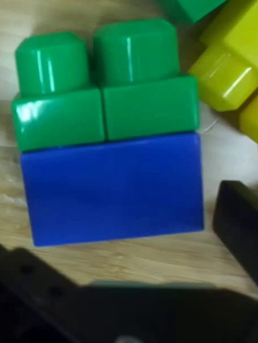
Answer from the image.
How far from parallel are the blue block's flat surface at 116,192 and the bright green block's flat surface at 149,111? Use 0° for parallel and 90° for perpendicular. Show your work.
Normal (right, down, forward): x=0.15, y=0.35, z=-0.93
Other normal: x=0.15, y=0.33, z=-0.93
Result: 1 degree.
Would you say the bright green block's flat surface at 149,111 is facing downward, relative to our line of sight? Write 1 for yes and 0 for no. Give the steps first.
Normal (right, down, forward): x=0.15, y=0.33, z=-0.93
Result: 1
